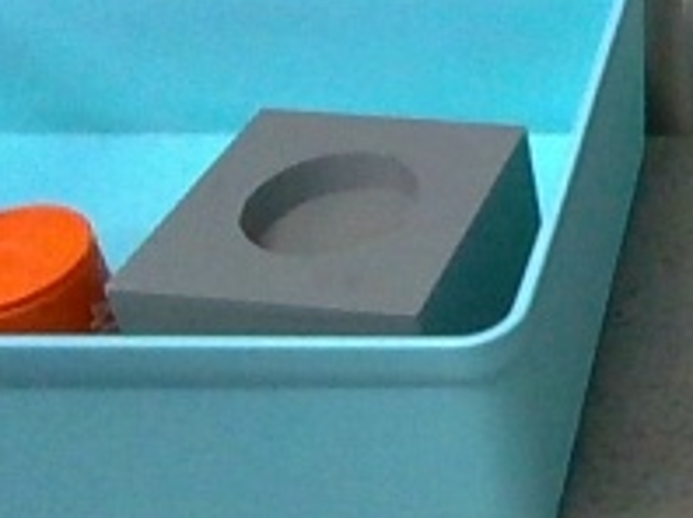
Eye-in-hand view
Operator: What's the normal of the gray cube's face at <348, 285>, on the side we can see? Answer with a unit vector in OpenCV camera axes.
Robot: x=-0.20, y=-0.79, z=-0.58
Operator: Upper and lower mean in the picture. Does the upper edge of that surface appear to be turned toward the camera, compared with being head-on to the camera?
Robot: No
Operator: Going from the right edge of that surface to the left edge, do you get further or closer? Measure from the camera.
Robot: Further
